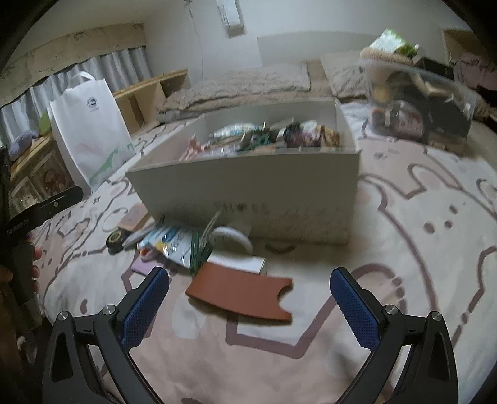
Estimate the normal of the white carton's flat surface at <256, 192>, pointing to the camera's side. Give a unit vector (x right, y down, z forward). (-0.31, 0.63, -0.71)
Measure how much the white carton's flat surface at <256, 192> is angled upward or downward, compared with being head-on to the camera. 38 degrees downward.
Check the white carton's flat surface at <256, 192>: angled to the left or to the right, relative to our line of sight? To the left.
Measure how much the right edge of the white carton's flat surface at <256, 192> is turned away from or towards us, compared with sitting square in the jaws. 18 degrees towards us.
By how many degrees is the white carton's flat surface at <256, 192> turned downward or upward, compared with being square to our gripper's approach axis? 30 degrees downward.
